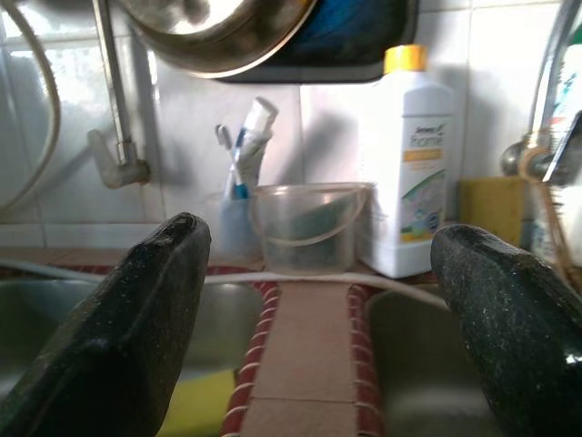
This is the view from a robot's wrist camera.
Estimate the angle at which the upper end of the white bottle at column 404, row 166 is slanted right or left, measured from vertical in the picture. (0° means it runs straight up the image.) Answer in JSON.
{"direction": "right", "degrees": 3}
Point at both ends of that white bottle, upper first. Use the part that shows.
column 410, row 45 and column 398, row 277
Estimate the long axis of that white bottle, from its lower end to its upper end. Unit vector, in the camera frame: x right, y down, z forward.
[0.00, -0.98, -0.20]
